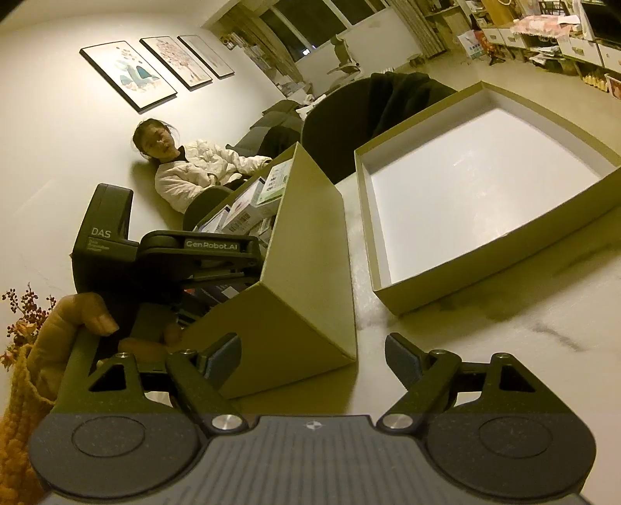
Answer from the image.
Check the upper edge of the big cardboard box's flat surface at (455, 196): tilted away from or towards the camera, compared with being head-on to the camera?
away
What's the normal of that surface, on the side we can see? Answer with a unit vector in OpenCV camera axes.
(-0.60, -0.62, -0.50)
